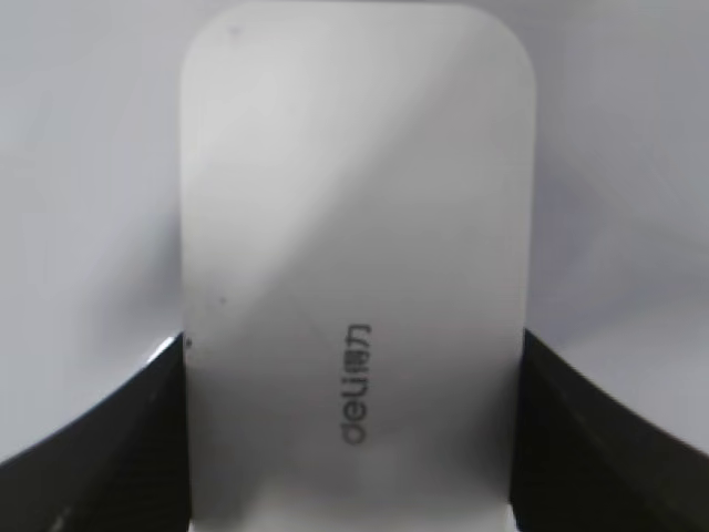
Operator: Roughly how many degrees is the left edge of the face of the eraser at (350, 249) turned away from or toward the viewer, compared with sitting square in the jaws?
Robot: 2 deg away from the viewer
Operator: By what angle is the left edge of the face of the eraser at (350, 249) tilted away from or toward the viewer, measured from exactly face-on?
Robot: 1 deg away from the viewer
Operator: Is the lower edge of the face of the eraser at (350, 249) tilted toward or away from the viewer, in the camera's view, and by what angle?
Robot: 5 deg away from the viewer
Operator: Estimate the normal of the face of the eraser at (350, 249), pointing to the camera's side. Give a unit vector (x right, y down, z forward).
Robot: (-0.01, 0.12, -0.99)
